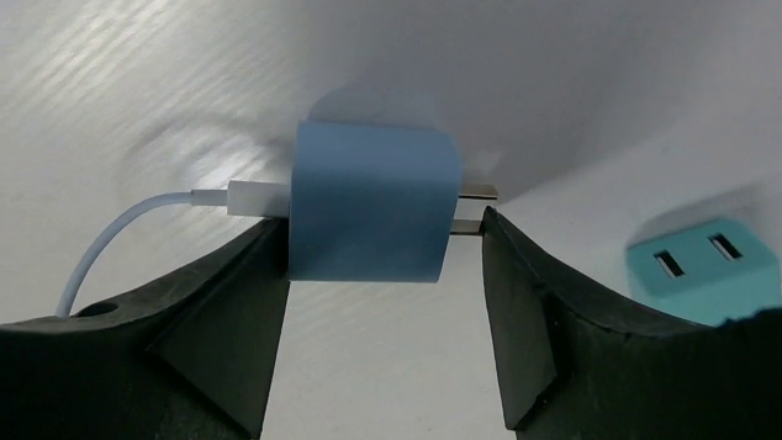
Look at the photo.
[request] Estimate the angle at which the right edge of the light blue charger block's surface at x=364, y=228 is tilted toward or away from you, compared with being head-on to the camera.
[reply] away by 4 degrees
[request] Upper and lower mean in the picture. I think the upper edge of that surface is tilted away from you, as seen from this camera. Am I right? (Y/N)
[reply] N
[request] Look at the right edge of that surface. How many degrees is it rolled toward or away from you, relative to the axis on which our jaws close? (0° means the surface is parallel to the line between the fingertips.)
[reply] away by 8 degrees
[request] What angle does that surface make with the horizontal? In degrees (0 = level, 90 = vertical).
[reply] 6 degrees
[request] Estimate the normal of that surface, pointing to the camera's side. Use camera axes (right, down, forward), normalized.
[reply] [0.10, 0.54, -0.84]
